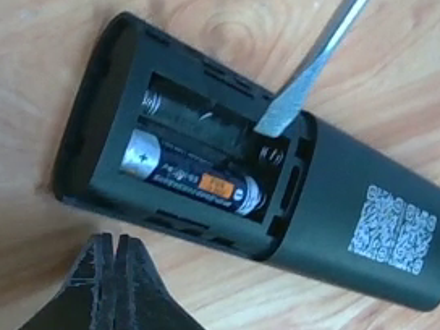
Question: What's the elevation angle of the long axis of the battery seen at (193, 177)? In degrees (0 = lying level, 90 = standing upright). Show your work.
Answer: Ends: left (126, 149); right (262, 204)
Axis, right to left (right, down, forward): x=-0.65, y=-0.29, z=-0.71
Up: x=0.71, y=0.16, z=-0.68
Result: 1 degree.

